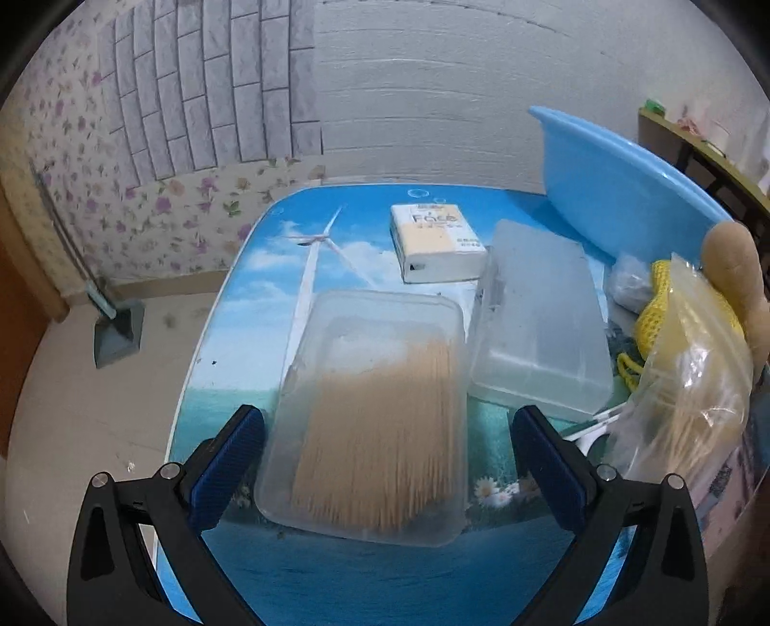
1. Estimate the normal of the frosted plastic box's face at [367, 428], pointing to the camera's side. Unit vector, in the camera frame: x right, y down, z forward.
[0.00, -0.69, -0.73]
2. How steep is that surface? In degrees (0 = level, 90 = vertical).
1°
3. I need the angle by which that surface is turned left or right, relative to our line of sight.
3° left
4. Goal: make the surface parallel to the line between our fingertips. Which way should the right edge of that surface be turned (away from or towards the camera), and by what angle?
Turn it 1° away from the camera
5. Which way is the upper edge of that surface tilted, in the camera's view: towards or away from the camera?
Away from the camera
